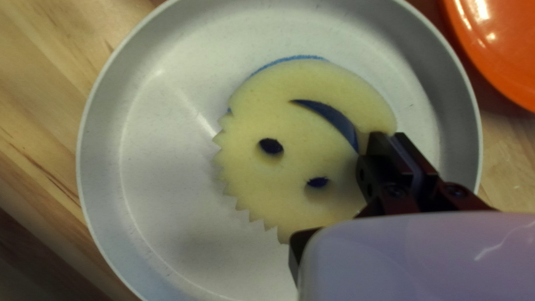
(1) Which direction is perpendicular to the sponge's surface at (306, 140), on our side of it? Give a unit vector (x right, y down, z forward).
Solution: (-0.13, 0.40, -0.90)
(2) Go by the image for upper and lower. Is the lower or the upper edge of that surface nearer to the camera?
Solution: The upper edge.
